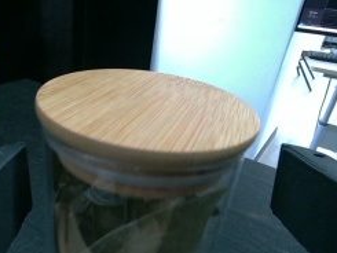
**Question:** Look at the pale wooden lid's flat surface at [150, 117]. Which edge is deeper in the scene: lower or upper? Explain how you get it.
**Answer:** Normal (right, down, forward): x=0.15, y=-0.89, z=-0.42
Result: The upper edge

